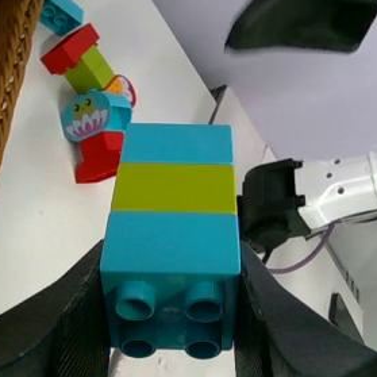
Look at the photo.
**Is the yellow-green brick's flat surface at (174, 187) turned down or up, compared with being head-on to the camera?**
Up

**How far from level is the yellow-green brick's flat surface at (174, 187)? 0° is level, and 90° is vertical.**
58 degrees

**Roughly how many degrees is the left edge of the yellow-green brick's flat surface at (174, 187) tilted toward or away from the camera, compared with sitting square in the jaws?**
1 degree toward

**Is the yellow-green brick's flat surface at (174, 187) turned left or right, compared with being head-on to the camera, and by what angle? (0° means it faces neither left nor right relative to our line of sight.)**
0 degrees

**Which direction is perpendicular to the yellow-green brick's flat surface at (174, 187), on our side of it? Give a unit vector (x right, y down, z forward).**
x=0.01, y=-0.75, z=-0.67

